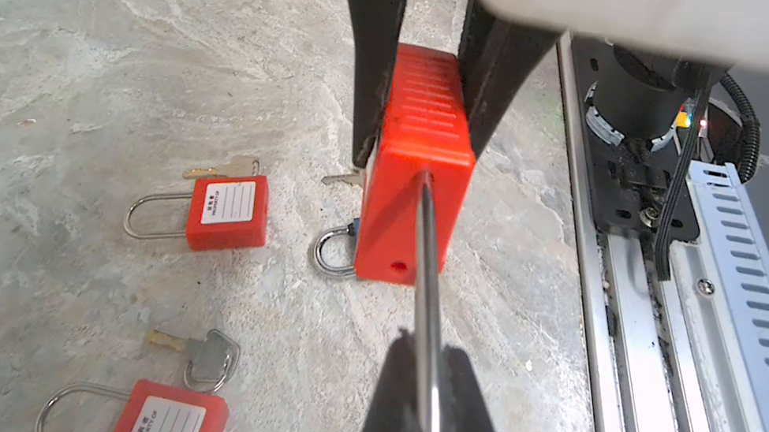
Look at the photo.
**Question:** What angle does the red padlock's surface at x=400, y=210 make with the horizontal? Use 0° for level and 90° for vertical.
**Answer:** 74 degrees

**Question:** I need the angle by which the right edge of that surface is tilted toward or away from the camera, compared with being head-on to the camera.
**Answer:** toward by 4 degrees

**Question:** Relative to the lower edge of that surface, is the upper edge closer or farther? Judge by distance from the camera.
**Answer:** closer

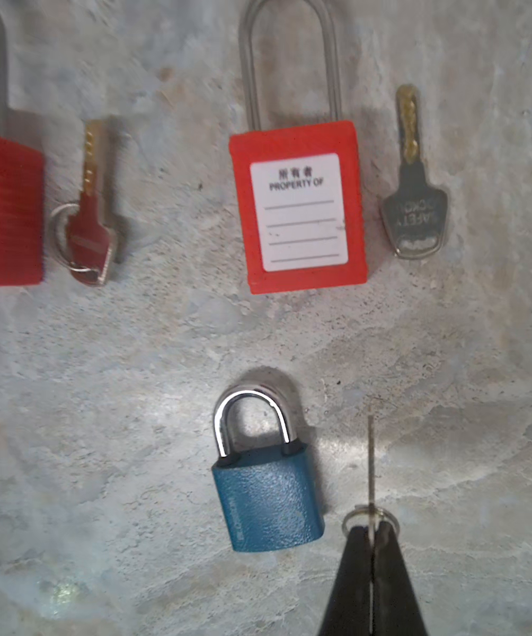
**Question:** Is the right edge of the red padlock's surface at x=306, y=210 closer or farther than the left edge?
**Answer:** closer

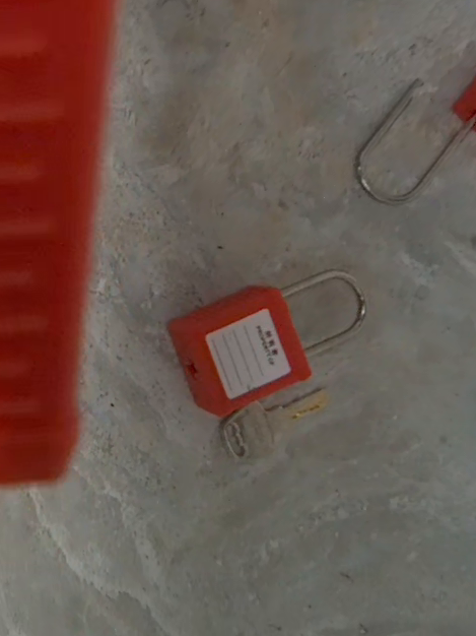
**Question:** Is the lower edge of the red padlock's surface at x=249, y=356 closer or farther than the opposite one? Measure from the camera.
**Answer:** farther

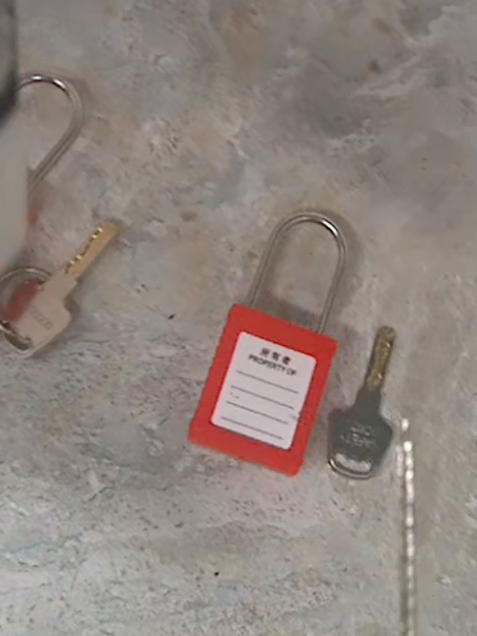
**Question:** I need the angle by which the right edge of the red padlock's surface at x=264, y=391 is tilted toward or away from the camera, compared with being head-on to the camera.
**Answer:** away by 4 degrees

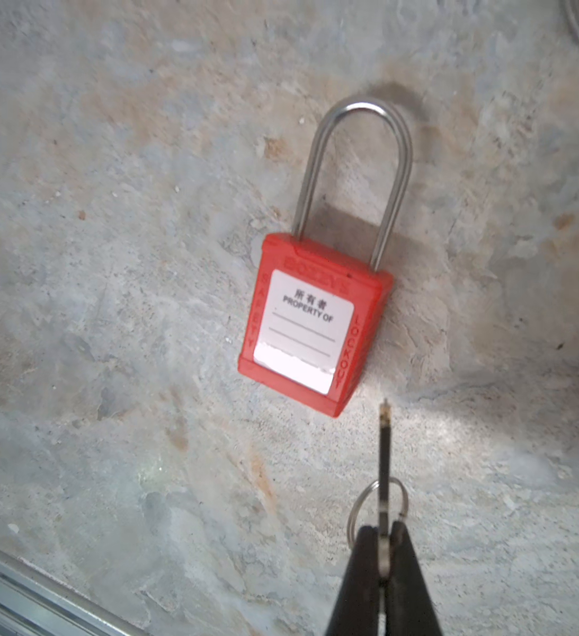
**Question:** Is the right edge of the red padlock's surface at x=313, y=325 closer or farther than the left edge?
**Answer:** closer

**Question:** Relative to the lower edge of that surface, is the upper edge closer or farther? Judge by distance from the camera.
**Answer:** closer

